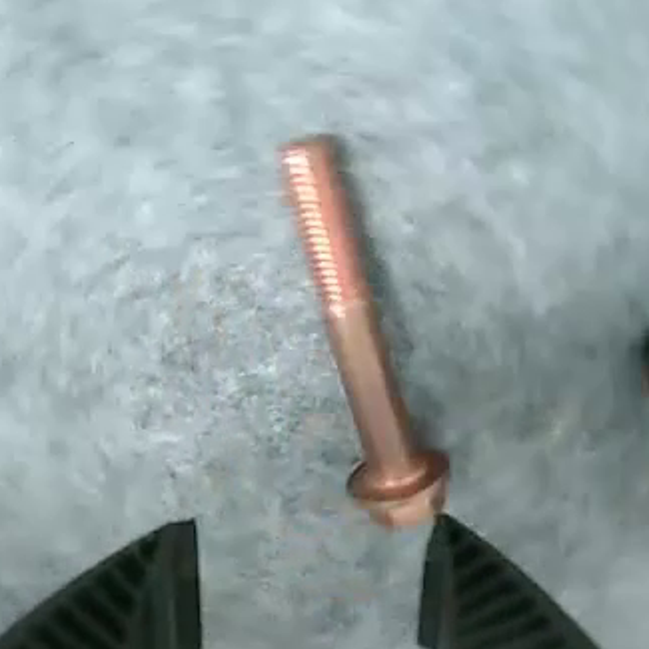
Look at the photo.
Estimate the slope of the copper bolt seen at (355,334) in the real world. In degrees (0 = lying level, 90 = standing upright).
3°

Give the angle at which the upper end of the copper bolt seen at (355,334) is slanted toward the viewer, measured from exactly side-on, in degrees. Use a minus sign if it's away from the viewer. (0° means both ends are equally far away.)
20

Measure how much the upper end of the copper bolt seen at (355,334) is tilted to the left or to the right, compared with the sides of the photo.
to the left by 16°

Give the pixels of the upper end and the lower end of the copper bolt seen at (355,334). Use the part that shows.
(299,140) and (411,525)

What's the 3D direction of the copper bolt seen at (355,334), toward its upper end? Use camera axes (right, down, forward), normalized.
x=-0.28, y=-0.91, z=-0.31

